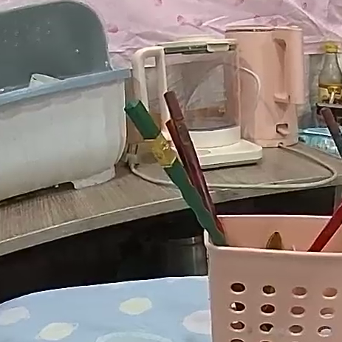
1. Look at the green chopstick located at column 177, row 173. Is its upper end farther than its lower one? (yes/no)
no
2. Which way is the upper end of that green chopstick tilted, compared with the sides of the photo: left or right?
left
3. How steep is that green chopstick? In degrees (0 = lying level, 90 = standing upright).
59°
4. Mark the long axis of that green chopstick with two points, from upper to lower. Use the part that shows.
column 130, row 101 and column 222, row 247
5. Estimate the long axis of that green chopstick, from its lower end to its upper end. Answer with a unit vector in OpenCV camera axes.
(-0.45, -0.72, -0.53)
